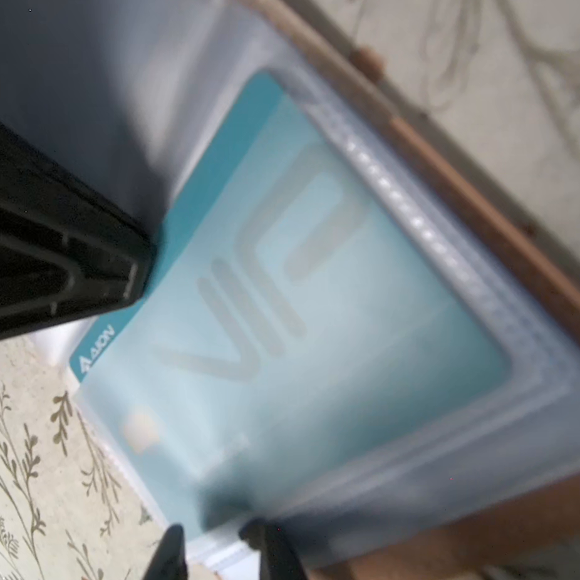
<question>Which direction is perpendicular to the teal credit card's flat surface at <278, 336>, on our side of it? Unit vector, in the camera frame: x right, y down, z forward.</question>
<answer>x=-0.41, y=0.29, z=-0.87</answer>
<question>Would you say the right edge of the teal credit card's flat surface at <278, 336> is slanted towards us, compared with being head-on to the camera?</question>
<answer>yes</answer>
